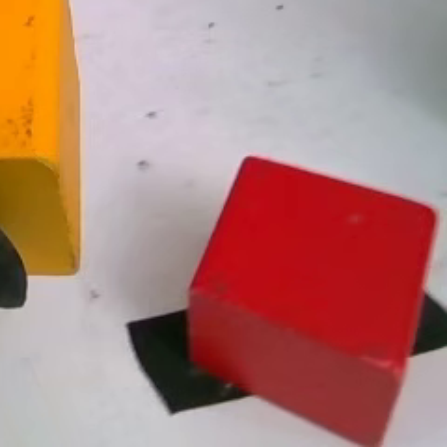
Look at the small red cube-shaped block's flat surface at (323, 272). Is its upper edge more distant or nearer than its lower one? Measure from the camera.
more distant
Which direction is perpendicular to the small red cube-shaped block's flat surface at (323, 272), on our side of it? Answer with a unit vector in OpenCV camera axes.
[-0.04, -0.46, -0.89]
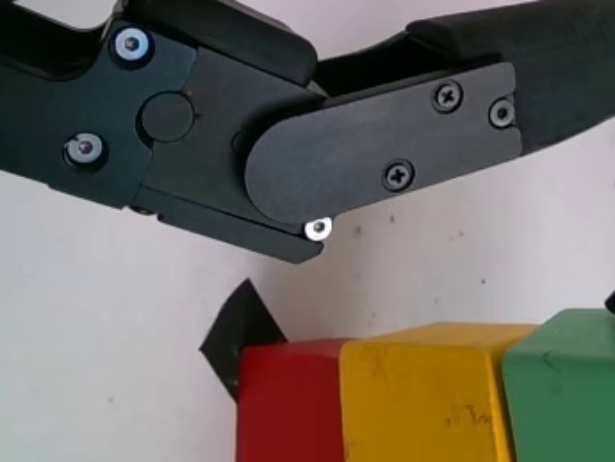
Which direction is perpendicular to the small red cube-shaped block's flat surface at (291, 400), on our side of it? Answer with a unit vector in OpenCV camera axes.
[-0.68, 0.04, -0.73]
